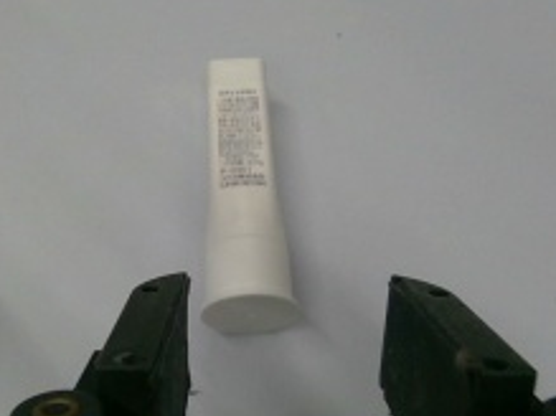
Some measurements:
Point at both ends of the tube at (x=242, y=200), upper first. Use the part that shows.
(x=231, y=58) and (x=252, y=334)
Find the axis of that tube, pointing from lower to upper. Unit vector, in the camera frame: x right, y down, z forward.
[-0.10, -0.82, 0.56]
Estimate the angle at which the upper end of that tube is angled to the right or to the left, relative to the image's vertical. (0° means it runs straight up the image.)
left by 4 deg
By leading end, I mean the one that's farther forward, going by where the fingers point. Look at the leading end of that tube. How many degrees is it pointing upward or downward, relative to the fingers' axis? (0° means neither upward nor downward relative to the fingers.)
up by 45 deg
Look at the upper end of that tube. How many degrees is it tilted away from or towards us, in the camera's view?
away by 38 deg
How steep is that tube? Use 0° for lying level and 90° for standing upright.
2 deg
